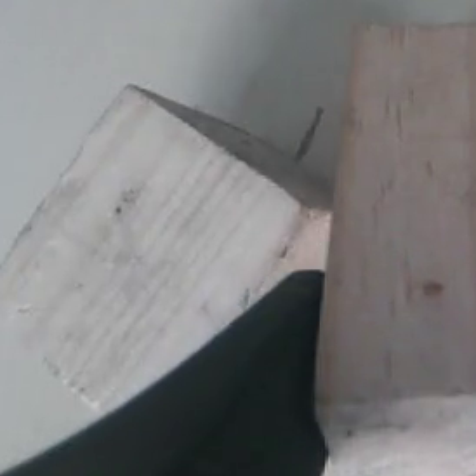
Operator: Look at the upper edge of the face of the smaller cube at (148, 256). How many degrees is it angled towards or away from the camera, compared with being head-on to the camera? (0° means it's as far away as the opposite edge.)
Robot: 4 deg away.
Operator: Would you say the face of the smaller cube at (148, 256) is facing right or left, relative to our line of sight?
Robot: Left.
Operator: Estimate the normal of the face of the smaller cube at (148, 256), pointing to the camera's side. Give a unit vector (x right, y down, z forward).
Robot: [-0.51, -0.07, -0.86]
